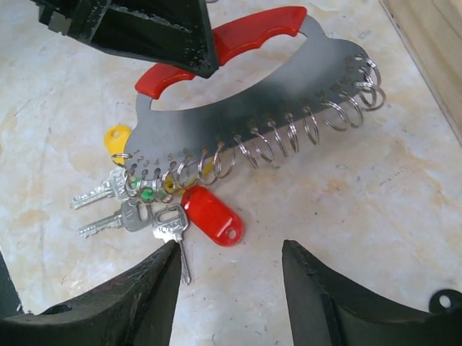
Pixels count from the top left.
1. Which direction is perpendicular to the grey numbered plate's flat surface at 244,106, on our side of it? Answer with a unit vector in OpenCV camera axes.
[-0.28, -0.37, -0.89]
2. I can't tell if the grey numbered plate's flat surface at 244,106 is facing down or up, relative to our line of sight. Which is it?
up
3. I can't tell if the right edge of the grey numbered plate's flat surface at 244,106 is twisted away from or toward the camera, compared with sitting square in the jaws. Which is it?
toward
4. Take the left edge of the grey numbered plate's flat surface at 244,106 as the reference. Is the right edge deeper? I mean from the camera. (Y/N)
N
